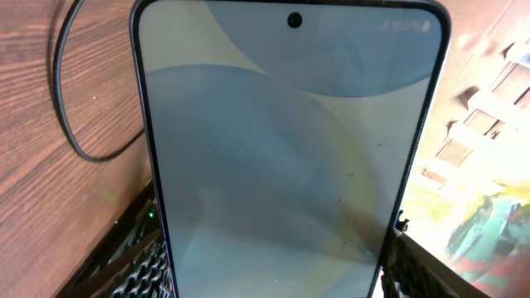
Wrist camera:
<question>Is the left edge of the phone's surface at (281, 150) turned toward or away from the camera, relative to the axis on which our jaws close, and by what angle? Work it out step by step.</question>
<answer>Normal (right, down, forward): x=-0.03, y=0.41, z=-0.91
Line between the fingertips: x=1.00, y=0.01, z=0.00
Result: 1 degree away</answer>
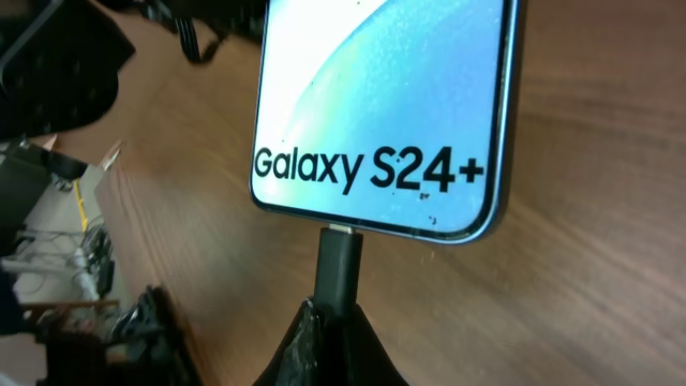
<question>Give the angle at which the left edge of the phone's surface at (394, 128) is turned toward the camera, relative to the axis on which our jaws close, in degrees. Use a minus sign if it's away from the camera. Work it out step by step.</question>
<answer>Normal (right, down, forward): x=-0.55, y=-0.05, z=-0.83
Line between the fingertips: x=1.00, y=0.01, z=0.00
Result: -34</answer>
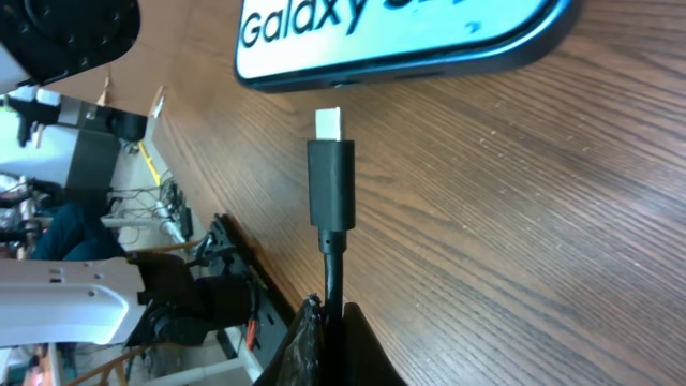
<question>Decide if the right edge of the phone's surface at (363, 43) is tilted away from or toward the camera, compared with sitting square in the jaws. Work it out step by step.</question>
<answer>Normal (right, down, forward): x=-0.65, y=-0.05, z=-0.76
Line between the fingertips: x=1.00, y=0.01, z=0.00
Result: Toward</answer>
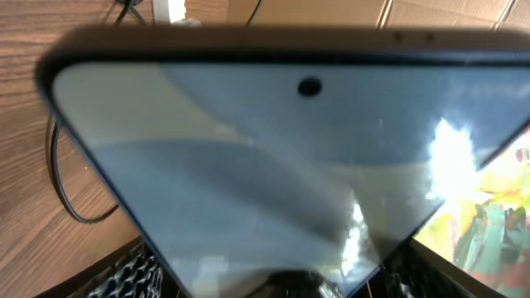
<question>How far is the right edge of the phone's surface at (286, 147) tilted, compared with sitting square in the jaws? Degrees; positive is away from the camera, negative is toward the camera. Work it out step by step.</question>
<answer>Normal (right, down, forward): x=0.03, y=0.62, z=-0.78
Line between the fingertips: x=1.00, y=0.01, z=0.00
Result: 2</answer>
